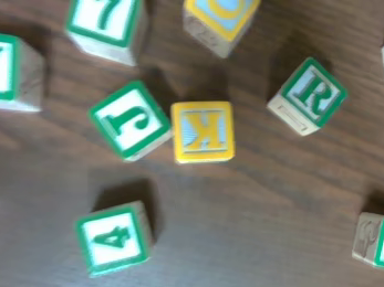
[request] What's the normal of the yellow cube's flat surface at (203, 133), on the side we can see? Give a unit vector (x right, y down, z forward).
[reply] (0.02, -0.07, -1.00)
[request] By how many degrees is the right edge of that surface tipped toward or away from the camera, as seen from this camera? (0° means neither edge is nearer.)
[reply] away from the camera by 3 degrees
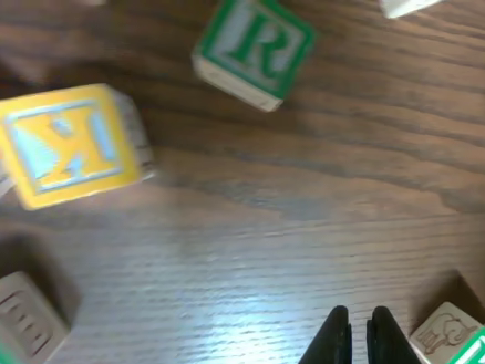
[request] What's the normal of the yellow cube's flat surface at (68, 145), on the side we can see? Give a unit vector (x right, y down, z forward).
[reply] (0.05, 0.10, -0.99)
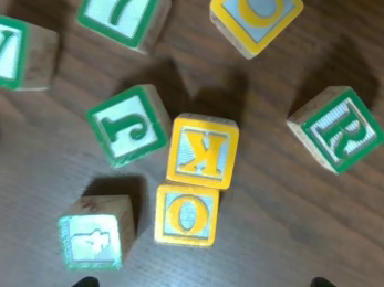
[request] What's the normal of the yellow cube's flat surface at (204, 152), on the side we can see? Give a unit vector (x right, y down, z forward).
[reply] (-0.06, 0.17, -0.98)
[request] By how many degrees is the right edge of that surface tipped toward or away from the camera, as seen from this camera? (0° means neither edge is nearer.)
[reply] toward the camera by 2 degrees
